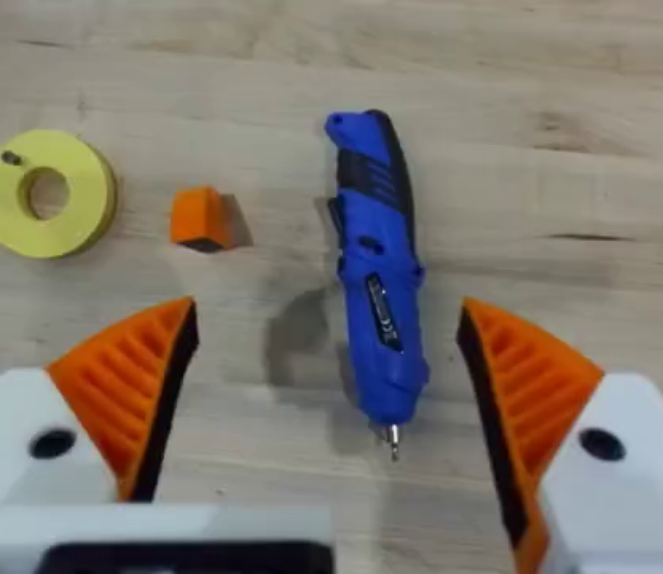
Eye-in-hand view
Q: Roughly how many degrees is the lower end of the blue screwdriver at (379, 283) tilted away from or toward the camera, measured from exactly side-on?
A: Toward the camera by 3 degrees.
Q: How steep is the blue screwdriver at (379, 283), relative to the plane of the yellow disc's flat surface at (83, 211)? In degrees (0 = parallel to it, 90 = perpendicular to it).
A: 2 degrees.
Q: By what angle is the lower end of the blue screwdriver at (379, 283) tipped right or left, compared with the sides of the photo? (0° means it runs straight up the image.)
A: Right by 4 degrees.
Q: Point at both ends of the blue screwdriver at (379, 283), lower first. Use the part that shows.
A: (393, 460) and (366, 109)
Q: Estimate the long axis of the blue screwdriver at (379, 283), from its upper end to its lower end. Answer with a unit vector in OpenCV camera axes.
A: [0.07, 1.00, -0.05]
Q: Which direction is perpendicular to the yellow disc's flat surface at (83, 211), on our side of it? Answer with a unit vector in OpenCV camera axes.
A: [0.00, -0.01, -1.00]
